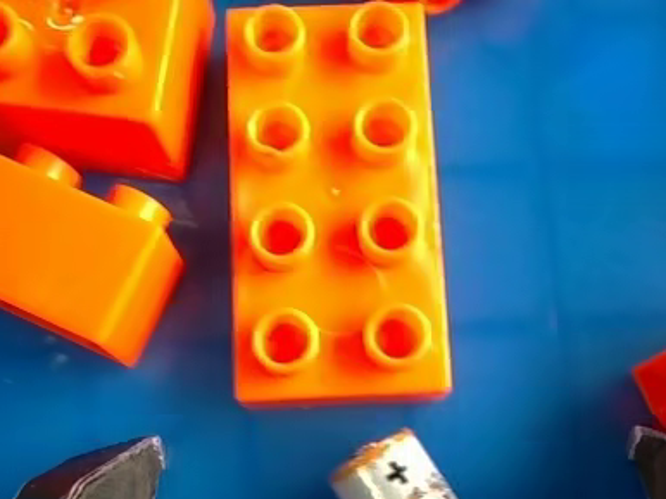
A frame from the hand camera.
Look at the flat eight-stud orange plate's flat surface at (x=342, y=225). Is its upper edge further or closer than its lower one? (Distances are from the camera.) further
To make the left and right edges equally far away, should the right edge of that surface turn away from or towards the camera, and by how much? turn it away from the camera by 2 degrees
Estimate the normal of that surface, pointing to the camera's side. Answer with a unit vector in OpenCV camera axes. (-0.04, -0.34, -0.94)
